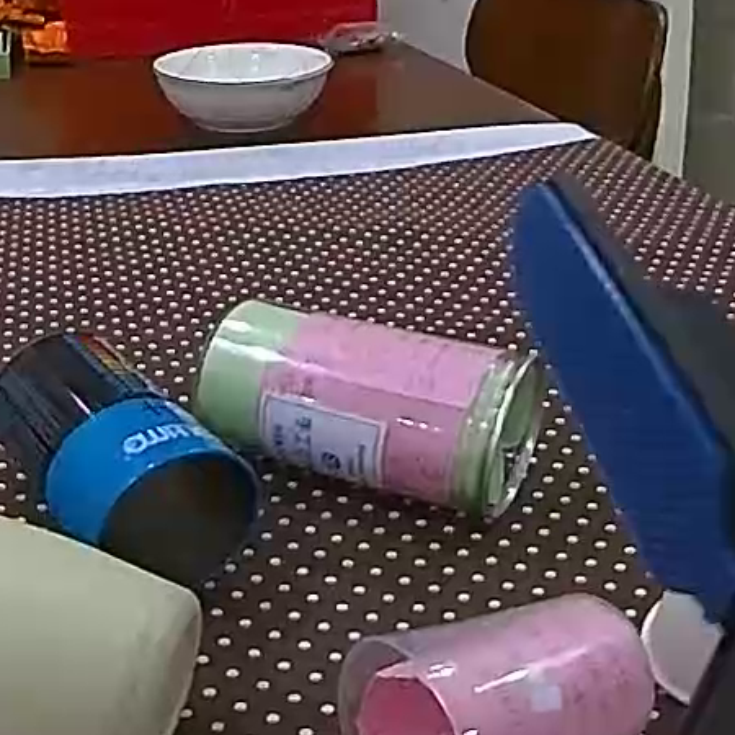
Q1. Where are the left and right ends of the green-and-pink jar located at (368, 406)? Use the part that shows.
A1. (201, 358) and (536, 446)

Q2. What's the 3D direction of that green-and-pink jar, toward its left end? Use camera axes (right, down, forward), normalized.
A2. (-0.90, -0.25, 0.35)

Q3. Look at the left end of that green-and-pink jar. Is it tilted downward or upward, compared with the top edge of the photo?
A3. Up

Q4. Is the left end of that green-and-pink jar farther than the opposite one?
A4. Yes

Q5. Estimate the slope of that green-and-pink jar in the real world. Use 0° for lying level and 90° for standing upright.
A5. 1 degree

